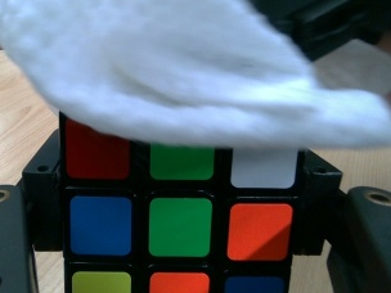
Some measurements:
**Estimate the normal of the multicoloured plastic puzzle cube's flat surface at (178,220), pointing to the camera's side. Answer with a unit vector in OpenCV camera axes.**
[0.16, 0.14, -0.98]

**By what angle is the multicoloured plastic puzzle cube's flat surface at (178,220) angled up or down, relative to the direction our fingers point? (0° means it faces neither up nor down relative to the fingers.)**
11° up.

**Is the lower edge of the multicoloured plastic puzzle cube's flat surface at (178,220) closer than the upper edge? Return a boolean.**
False

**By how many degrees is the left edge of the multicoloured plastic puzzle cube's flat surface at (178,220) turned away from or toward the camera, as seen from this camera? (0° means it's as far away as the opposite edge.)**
6° toward.

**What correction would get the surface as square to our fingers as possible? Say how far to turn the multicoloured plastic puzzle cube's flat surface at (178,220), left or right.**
Turn it 3° right.

